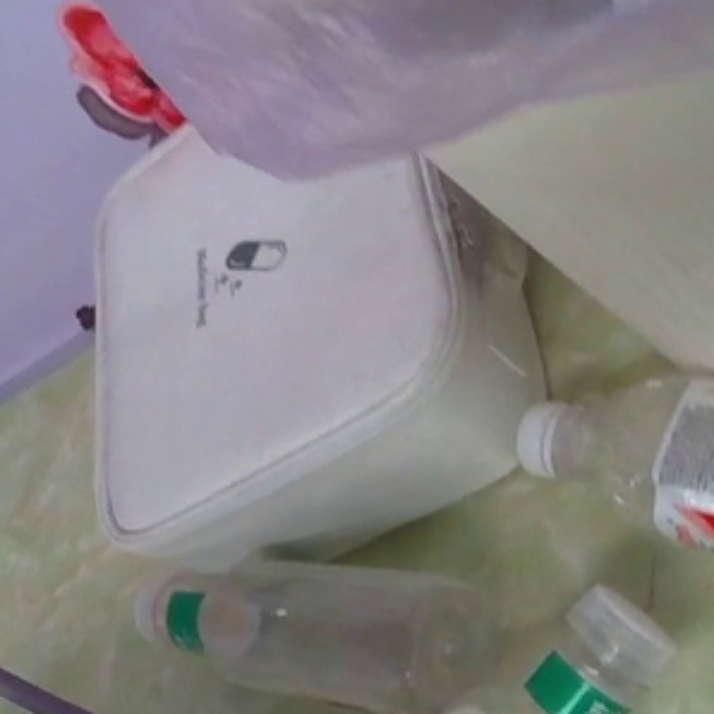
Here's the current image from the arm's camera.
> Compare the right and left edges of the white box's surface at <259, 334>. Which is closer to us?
Right
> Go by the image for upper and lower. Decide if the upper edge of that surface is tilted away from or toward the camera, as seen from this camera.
Away
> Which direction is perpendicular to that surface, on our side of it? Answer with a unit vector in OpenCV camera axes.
(-0.61, -0.39, -0.69)
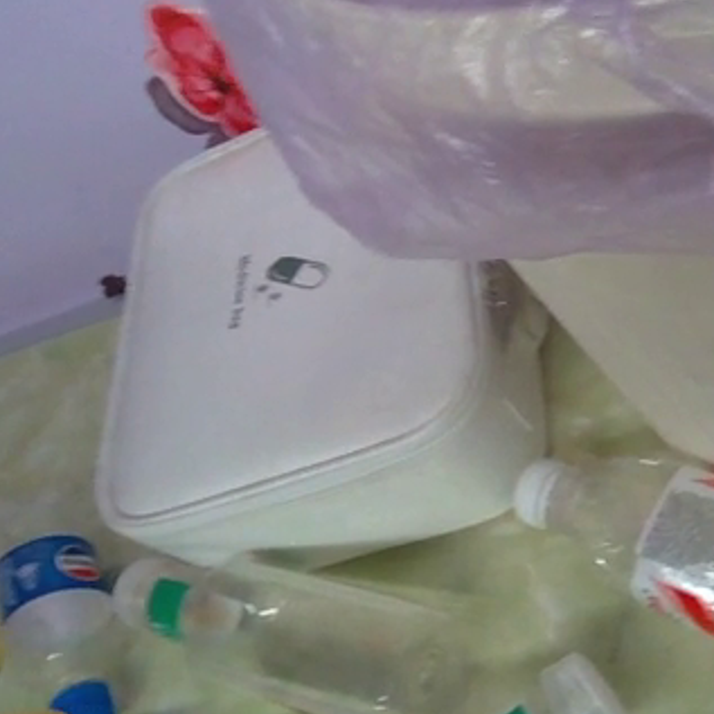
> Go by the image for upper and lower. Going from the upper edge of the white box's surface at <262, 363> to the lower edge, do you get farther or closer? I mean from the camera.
Closer
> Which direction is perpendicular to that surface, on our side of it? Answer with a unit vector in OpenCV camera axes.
(-0.53, -0.48, -0.70)
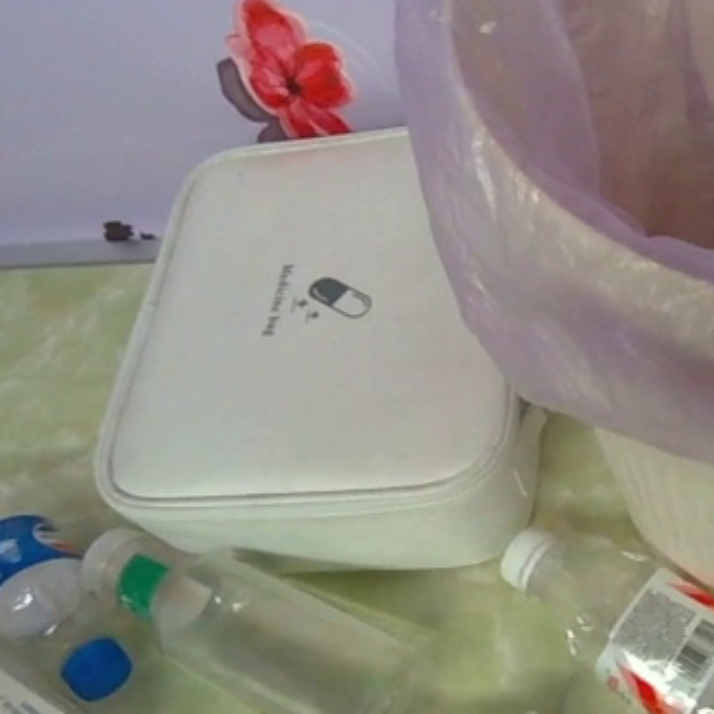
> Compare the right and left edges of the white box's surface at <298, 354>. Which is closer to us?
Right
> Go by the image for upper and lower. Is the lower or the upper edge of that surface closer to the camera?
Lower
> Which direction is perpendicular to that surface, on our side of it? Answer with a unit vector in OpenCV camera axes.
(-0.35, -0.55, -0.76)
